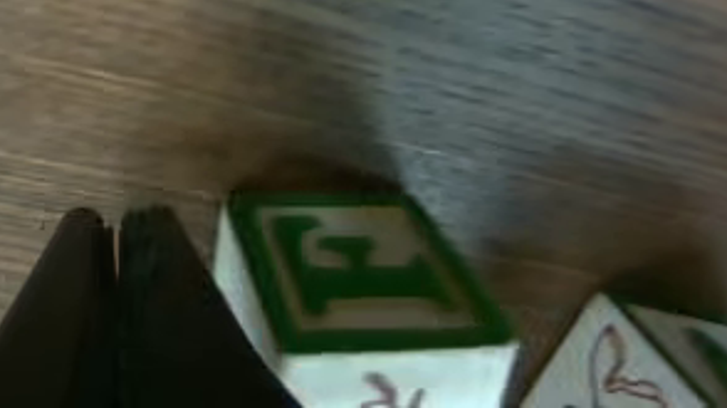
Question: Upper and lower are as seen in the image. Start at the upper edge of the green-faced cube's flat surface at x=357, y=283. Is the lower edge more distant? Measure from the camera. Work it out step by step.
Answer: Normal (right, down, forward): (0.16, -0.78, -0.61)
Result: no

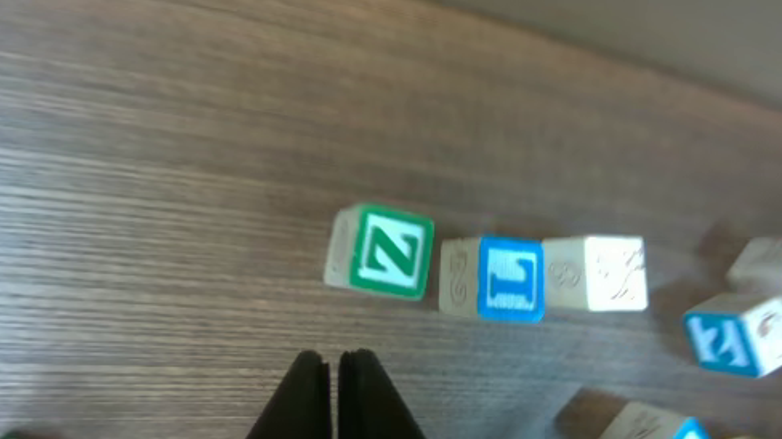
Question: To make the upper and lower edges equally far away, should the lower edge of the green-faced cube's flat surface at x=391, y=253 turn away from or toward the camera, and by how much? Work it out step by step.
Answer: Normal (right, down, forward): (0.29, -0.15, -0.94)
Result: turn it 5 degrees away from the camera

